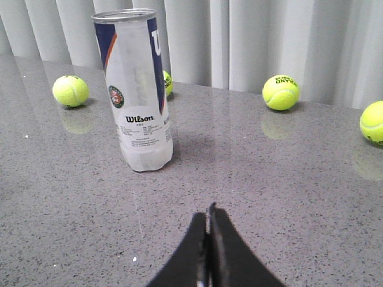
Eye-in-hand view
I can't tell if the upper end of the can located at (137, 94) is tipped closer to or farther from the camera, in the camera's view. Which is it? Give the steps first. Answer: Ends: upper (124, 9); lower (148, 170)
Axis, lower to upper (right, down, forward): x=-0.04, y=-0.85, z=-0.53
Result: closer
